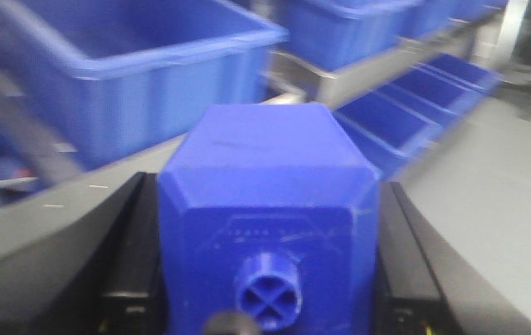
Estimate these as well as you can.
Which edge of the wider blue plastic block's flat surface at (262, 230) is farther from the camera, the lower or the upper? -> Lower.
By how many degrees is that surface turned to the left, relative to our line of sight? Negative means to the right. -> -2
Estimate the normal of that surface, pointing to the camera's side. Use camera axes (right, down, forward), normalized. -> x=0.04, y=0.41, z=-0.91
